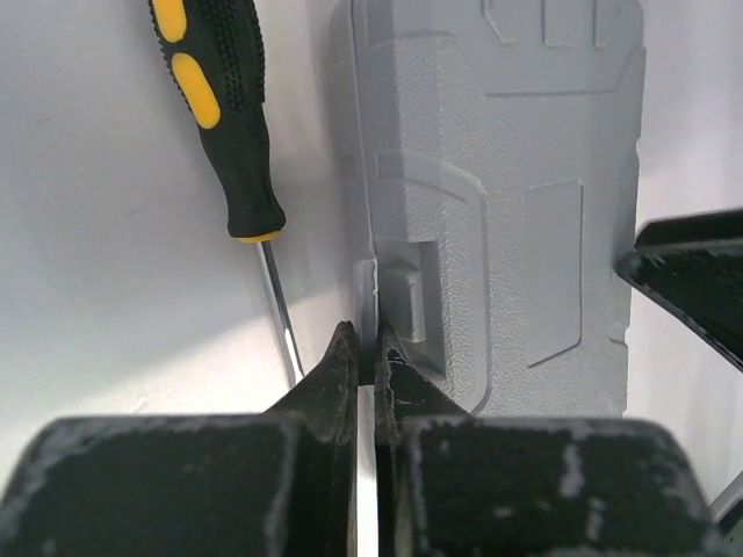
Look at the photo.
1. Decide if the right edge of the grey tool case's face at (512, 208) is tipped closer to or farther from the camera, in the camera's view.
Farther from the camera.
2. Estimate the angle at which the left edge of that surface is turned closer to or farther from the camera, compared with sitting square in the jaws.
Closer to the camera by 29°.
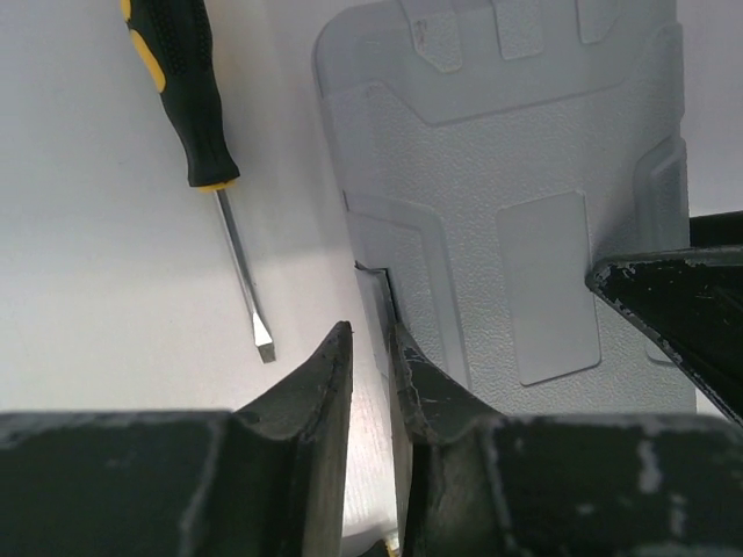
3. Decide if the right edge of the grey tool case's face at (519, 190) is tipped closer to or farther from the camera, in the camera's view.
Farther from the camera.
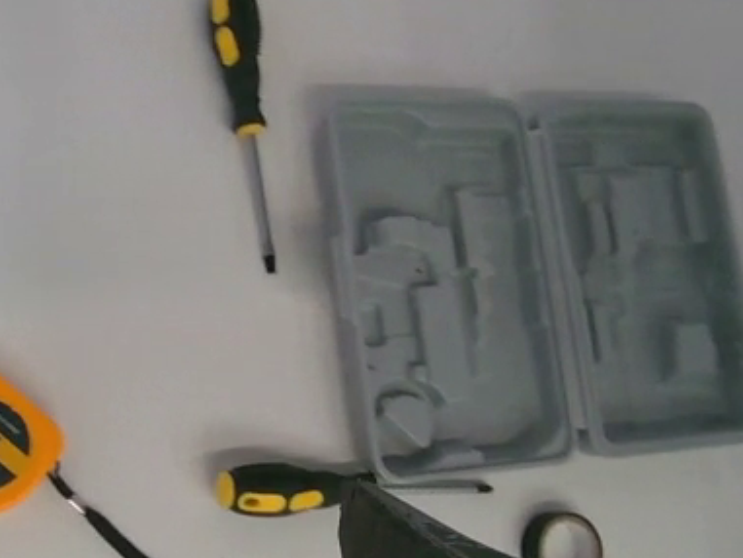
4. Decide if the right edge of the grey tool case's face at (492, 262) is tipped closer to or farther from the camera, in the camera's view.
Farther from the camera.
